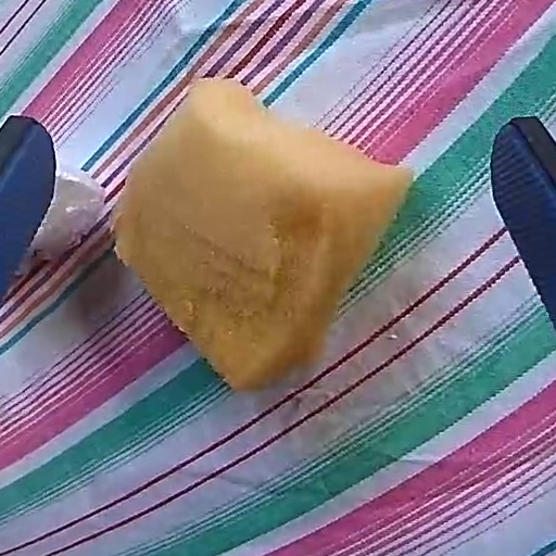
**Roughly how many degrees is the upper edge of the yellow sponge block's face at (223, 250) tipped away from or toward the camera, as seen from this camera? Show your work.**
Normal (right, down, forward): (-0.62, 0.11, -0.78)
Result: 5 deg toward

